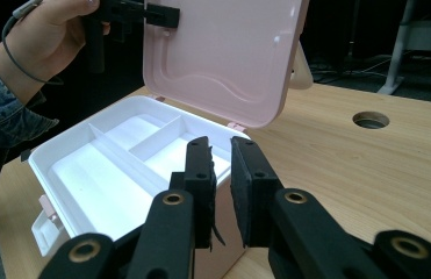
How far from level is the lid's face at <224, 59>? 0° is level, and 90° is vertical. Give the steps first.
Normal (right, down, forward): x=-0.60, y=0.21, z=-0.77
Up: x=-0.18, y=-0.78, z=-0.60
Result: 66°
